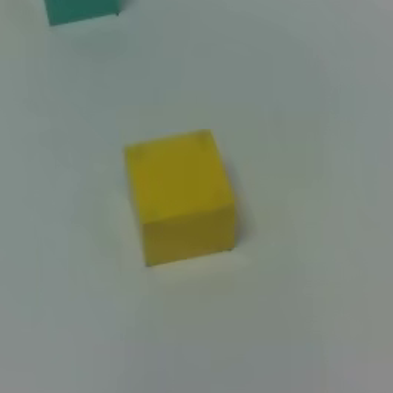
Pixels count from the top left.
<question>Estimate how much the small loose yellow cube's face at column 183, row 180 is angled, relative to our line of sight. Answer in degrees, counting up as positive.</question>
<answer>36</answer>
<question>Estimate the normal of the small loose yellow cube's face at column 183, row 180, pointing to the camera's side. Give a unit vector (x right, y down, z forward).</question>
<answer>[-0.02, -0.57, -0.82]</answer>
